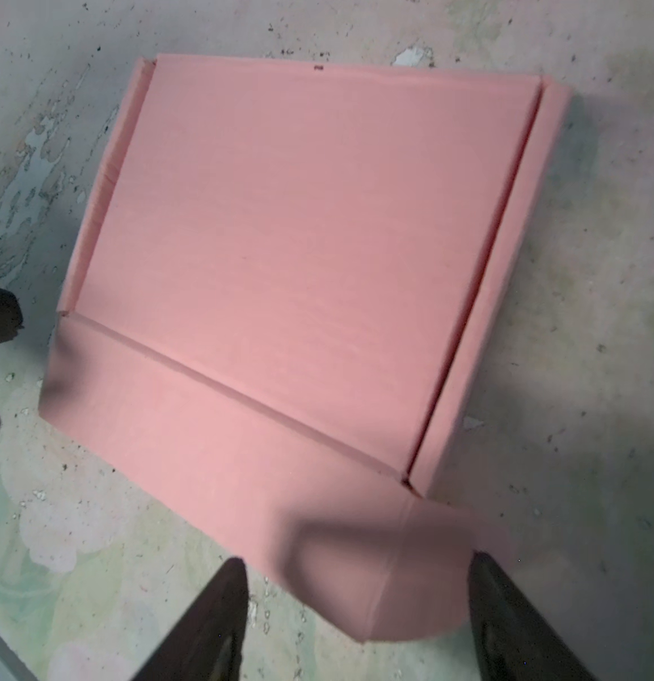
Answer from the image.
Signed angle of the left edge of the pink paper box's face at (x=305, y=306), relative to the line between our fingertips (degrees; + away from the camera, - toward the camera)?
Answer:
22
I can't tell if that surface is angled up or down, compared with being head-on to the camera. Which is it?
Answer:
up
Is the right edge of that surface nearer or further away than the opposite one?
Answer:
nearer
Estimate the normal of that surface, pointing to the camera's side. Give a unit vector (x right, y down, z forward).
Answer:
(-0.42, -0.16, -0.89)
